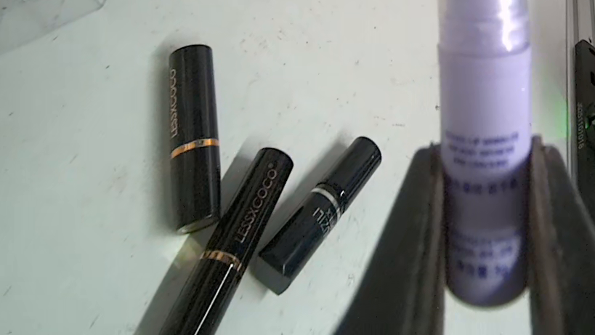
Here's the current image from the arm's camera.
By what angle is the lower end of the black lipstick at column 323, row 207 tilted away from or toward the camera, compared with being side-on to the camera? 29° toward.
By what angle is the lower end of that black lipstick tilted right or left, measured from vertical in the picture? 39° left.
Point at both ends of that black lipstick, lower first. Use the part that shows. column 263, row 281 and column 375, row 143
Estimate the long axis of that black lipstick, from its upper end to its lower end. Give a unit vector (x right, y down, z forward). [-0.64, 0.60, -0.48]
